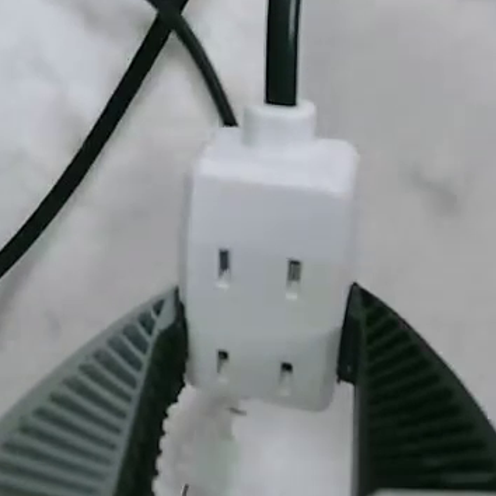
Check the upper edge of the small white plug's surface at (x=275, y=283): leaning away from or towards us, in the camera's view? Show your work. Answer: Normal (right, down, forward): (-0.14, 0.43, -0.89)
Result: towards
